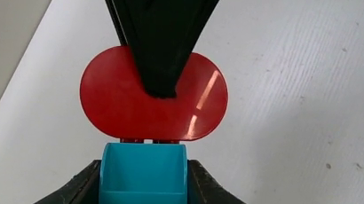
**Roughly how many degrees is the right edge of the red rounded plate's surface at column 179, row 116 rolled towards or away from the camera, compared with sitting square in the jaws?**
2 degrees towards

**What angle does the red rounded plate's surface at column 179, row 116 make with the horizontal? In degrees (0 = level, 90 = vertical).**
27 degrees

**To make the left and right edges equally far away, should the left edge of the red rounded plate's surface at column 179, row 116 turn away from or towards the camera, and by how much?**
turn it 2 degrees away from the camera

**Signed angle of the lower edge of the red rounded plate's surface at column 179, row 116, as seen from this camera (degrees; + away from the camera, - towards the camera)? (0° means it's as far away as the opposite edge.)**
-1

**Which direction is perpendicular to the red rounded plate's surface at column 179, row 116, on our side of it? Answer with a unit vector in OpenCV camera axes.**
(0.03, -0.05, -1.00)

